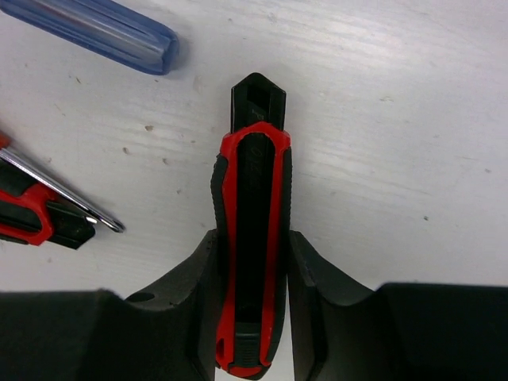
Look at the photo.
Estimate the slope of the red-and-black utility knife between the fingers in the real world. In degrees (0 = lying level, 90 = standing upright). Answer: 7°.
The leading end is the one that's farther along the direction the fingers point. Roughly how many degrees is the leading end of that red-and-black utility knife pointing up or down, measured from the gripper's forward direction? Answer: Up by 56°.
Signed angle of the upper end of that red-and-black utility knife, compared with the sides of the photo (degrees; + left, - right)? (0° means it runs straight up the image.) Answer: -2
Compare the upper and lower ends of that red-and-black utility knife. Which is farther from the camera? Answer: Lower.
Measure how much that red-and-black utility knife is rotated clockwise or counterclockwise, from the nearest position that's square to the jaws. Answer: Clockwise by 3°.
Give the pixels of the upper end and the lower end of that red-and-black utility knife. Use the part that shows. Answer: (259, 73) and (250, 379)
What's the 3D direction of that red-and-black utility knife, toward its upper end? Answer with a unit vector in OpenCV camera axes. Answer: [0.03, -0.97, -0.25]
